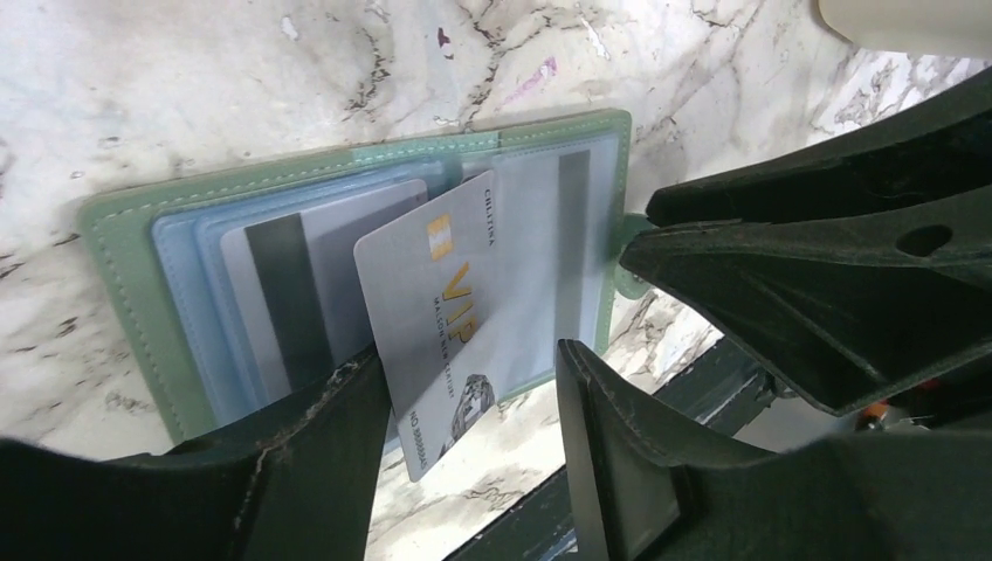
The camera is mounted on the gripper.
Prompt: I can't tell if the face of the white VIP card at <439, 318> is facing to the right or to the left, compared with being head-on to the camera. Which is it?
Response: right

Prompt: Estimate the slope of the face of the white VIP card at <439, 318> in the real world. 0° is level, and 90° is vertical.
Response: 17°

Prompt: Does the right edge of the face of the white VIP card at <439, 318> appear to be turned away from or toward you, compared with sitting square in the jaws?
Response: away

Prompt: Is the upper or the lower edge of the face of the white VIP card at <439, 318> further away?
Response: the lower edge

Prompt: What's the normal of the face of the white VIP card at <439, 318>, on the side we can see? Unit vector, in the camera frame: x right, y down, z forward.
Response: (0.80, 0.24, -0.55)

